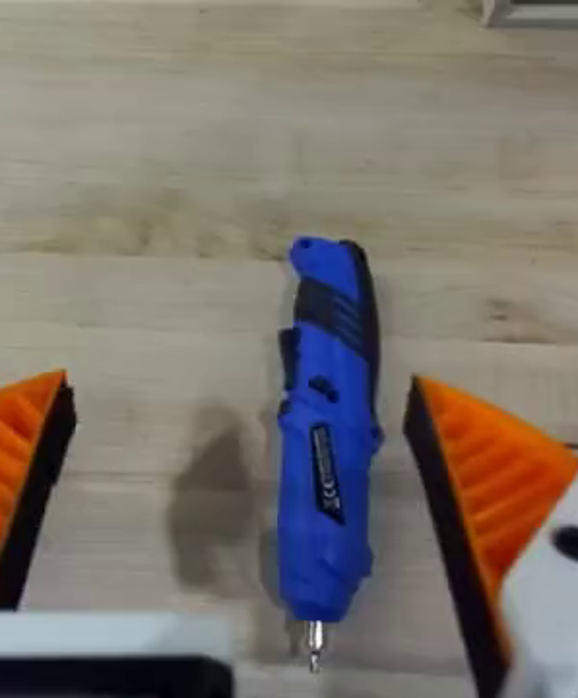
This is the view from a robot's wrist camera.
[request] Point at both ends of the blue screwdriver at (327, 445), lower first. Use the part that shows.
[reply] (315, 671) and (338, 238)
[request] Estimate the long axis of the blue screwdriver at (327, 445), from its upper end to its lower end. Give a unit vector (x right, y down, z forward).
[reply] (-0.07, 0.96, -0.28)
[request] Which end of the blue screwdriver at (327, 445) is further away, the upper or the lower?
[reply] Upper
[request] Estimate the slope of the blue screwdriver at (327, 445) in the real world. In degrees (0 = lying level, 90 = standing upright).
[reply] 3 degrees
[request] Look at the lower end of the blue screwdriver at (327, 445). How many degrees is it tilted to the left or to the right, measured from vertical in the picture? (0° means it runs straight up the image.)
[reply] Left by 3 degrees
